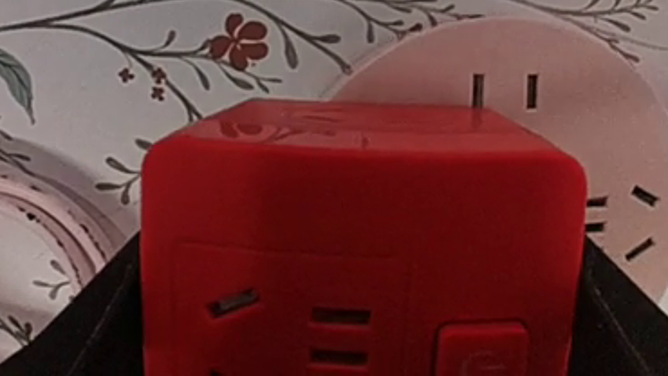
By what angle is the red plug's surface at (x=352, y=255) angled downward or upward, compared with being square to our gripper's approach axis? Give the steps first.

Normal (right, down, forward): (-0.05, 0.26, -0.97)
Fingers: (0.01, -0.74, 0.67)
Result: Up by 33 deg

